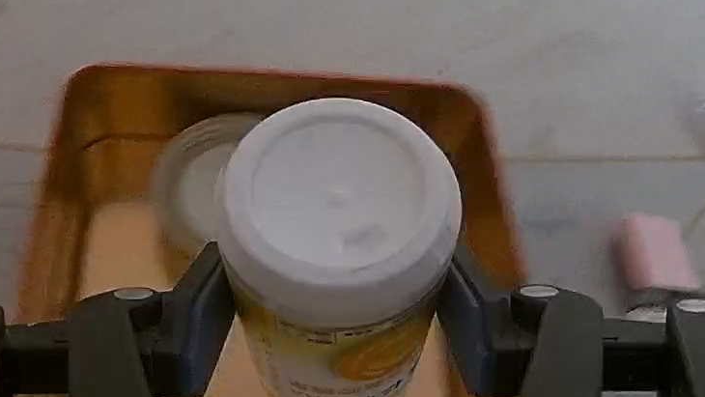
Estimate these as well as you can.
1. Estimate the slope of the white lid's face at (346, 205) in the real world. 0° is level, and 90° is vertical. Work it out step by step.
Normal (right, down, forward): x=0.04, y=-0.51, z=-0.86
Up: x=0.18, y=-0.53, z=-0.83
Result: 8 degrees
